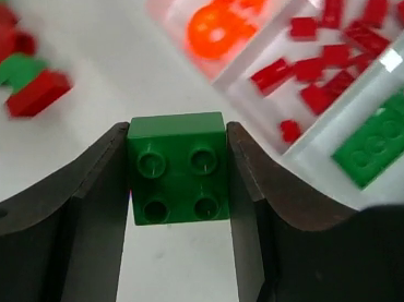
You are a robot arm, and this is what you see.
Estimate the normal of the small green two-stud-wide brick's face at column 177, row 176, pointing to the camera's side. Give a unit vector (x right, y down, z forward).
[0.05, 0.37, -0.93]

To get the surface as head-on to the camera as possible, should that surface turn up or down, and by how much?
turn it up by 25 degrees

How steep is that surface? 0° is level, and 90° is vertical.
36 degrees

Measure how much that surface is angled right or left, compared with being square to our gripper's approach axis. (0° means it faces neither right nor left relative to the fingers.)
right by 3 degrees

